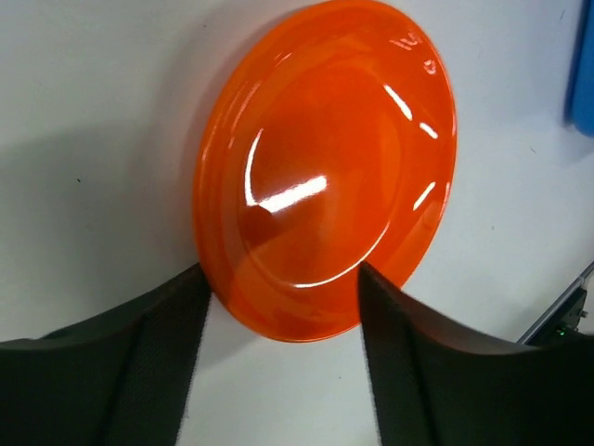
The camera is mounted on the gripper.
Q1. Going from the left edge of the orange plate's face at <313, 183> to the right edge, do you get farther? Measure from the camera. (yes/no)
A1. yes

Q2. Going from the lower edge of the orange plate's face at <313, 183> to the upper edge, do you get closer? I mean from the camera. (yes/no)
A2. yes

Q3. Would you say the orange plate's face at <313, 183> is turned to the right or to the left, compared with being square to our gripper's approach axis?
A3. to the right

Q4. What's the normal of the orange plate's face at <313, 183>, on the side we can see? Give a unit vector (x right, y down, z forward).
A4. (0.56, 0.29, -0.77)

